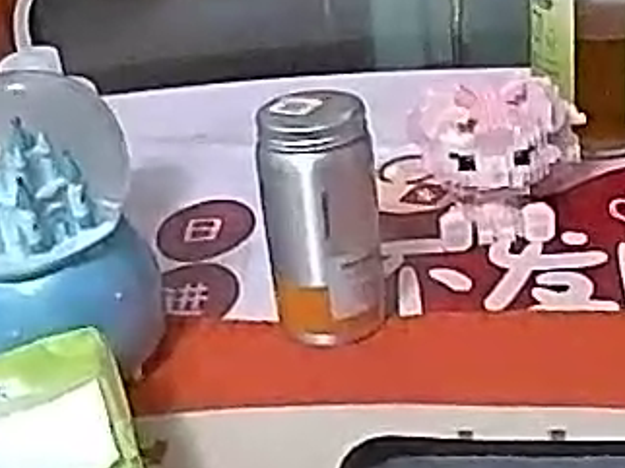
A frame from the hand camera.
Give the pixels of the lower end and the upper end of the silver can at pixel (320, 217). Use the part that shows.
(335, 345) and (306, 89)

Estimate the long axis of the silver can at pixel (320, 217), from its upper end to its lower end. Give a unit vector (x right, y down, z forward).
x=0.11, y=0.91, z=0.41

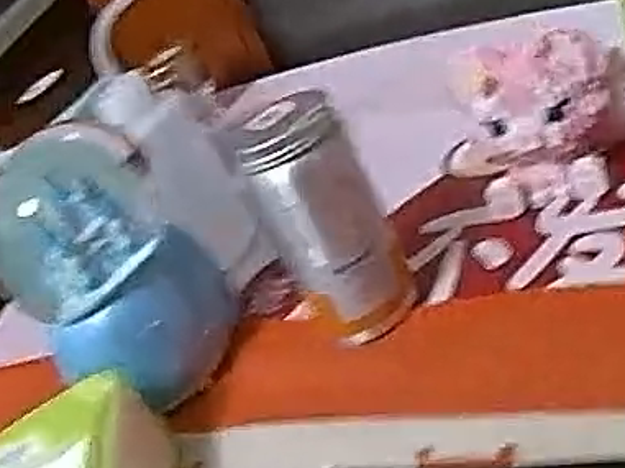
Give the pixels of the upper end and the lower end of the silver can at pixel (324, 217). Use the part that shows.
(268, 100) and (384, 334)

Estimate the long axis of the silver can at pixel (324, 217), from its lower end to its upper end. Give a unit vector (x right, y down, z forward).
x=-0.45, y=-0.81, z=-0.36

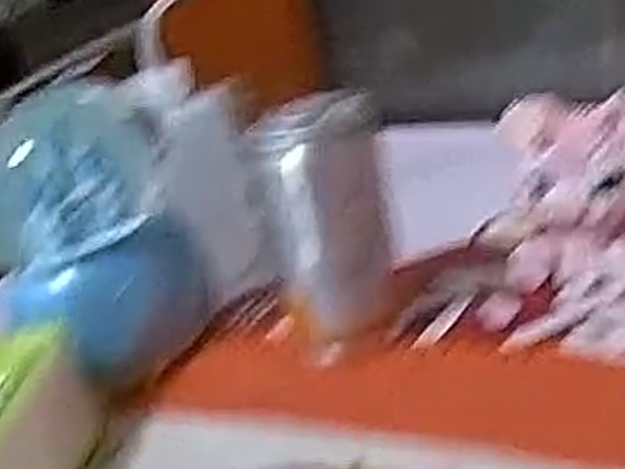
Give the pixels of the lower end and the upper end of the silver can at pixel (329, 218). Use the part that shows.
(352, 341) and (309, 96)

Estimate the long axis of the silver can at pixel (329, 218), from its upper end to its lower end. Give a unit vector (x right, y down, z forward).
x=0.22, y=0.95, z=0.21

